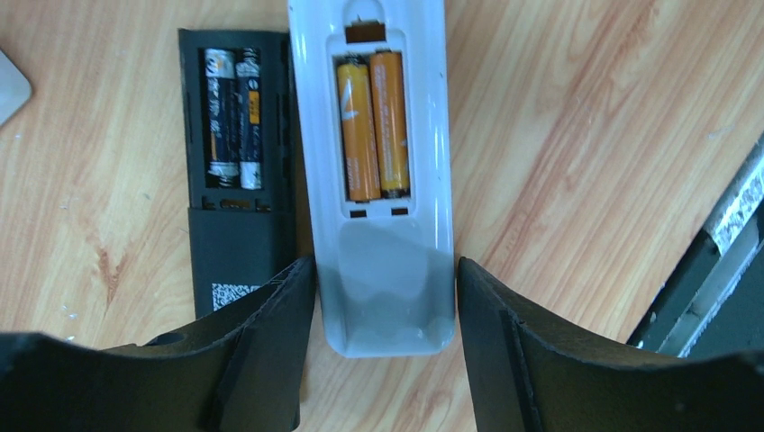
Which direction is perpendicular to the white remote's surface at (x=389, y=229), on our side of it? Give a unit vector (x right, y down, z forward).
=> [-0.05, 0.20, -0.98]
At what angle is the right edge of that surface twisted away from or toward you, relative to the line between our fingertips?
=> 2 deg toward
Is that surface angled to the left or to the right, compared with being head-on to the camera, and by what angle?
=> 2 deg left
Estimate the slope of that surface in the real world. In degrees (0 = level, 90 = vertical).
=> 0 deg
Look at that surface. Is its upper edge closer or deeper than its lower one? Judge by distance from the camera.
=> closer
